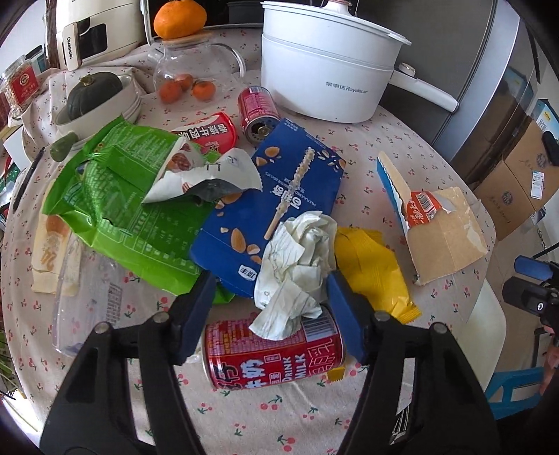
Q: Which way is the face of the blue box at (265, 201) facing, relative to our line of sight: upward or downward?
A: Up.
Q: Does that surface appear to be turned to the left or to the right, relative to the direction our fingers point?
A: Right.
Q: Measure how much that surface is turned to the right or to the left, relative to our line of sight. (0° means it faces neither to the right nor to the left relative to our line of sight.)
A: 20 degrees right.
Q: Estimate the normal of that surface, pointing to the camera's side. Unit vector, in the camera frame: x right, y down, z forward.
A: [0.37, -0.33, -0.87]
